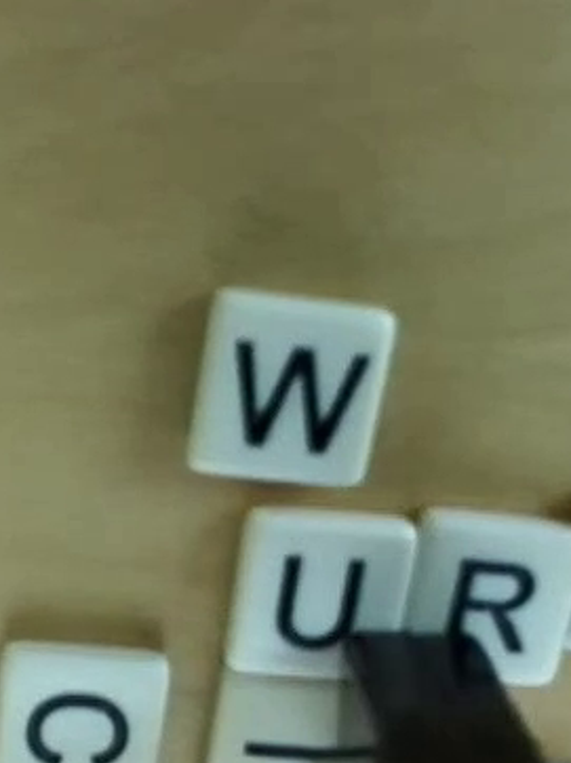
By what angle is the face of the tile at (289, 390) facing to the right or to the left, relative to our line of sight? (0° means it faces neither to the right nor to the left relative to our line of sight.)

right by 10°

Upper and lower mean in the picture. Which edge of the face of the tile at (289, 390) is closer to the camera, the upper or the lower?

upper

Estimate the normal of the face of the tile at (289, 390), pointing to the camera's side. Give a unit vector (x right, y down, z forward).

x=0.15, y=0.34, z=-0.93

